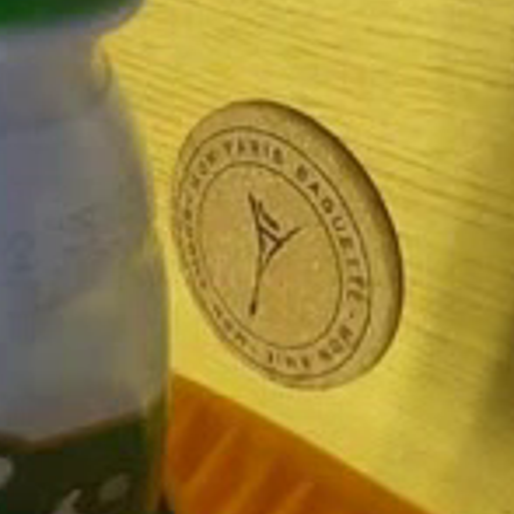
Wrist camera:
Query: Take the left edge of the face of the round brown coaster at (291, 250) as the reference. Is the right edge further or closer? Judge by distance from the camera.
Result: Closer
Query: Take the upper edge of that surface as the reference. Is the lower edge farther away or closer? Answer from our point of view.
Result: Farther away
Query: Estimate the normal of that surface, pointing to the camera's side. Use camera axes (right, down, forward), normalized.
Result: (-0.72, 0.36, -0.59)
